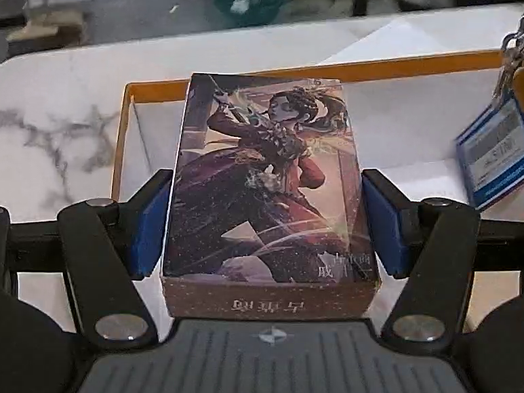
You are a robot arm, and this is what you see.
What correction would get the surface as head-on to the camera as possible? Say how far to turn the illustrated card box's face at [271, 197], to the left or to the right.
Turn it 5° left
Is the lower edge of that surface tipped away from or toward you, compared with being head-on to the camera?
Toward
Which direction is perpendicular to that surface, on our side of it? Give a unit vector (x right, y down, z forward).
[0.05, -0.58, -0.81]
